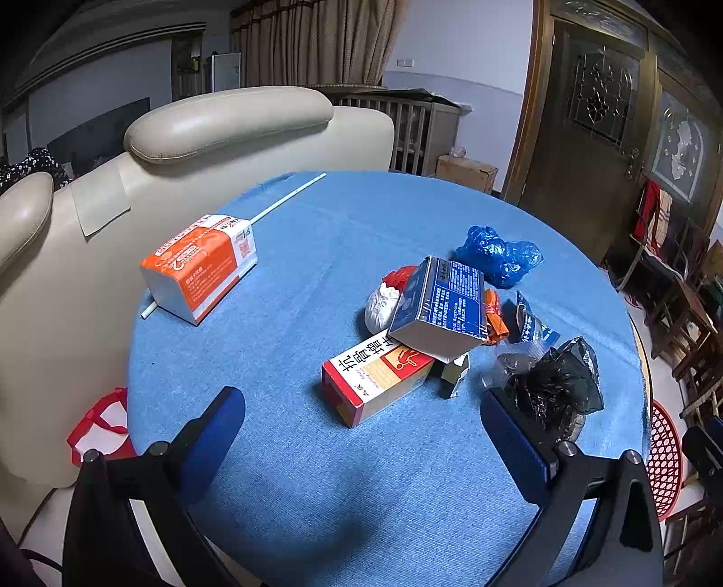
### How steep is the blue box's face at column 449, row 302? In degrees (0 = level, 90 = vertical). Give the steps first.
Normal (right, down, forward): (0.16, -0.69, -0.71)
Up: (0.07, -0.75, -0.65)
Result: 7 degrees

